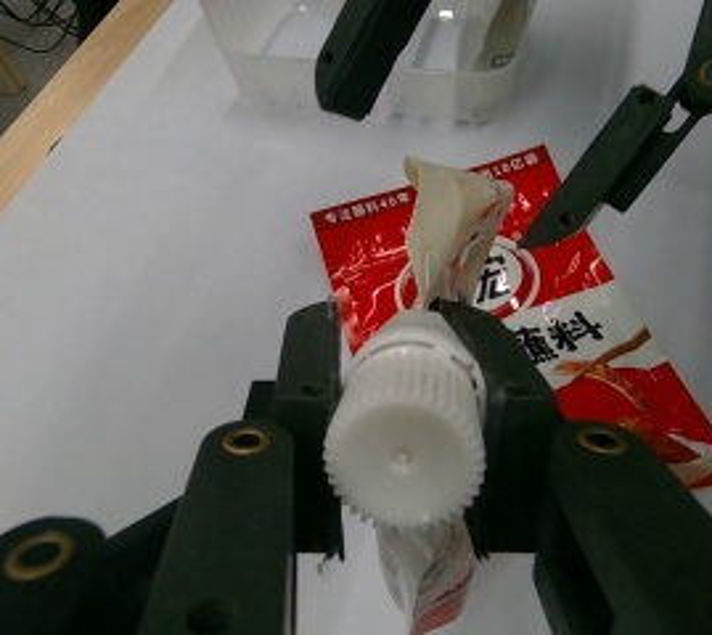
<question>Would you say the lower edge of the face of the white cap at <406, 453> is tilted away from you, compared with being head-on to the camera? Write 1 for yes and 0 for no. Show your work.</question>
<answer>Normal (right, down, forward): [-0.04, 0.16, -0.99]
Result: 1</answer>
